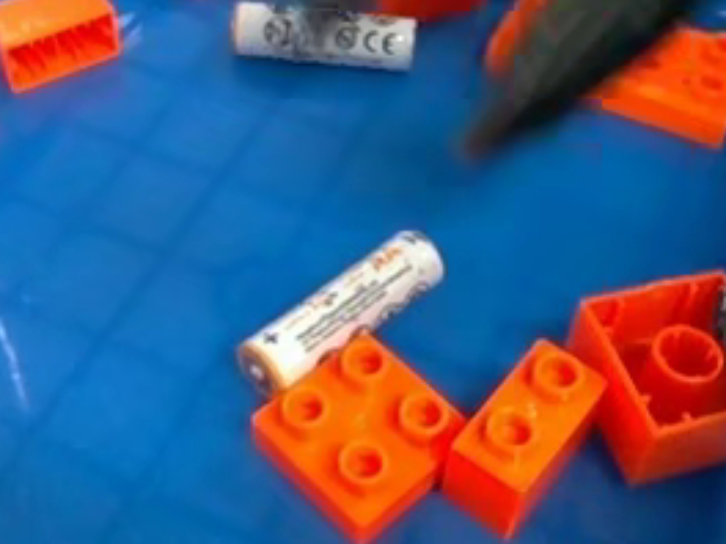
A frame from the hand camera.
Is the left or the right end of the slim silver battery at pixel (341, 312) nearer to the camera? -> Left
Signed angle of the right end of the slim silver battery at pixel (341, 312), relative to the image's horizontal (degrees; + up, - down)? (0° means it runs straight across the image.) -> 36
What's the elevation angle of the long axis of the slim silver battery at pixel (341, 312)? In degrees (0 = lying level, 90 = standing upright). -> 5 deg
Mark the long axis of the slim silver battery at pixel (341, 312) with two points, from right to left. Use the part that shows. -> (434, 245) and (249, 379)
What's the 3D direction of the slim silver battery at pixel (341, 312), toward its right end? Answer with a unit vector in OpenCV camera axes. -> x=0.69, y=-0.49, z=0.53
